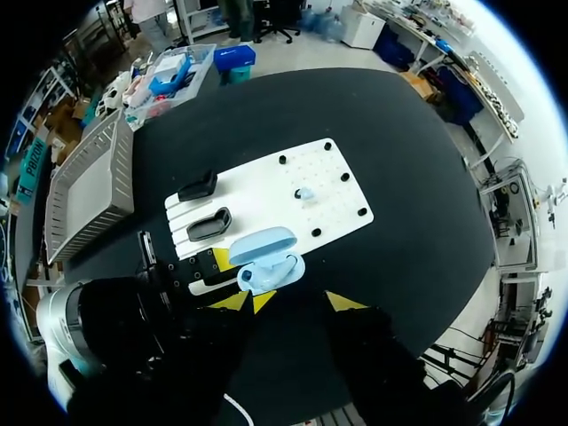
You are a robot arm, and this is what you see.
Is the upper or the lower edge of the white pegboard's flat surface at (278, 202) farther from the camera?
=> Upper.
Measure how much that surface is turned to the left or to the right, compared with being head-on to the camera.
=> Right by 1°.
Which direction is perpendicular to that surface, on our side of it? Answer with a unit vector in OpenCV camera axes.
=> x=0.05, y=-0.24, z=-0.97
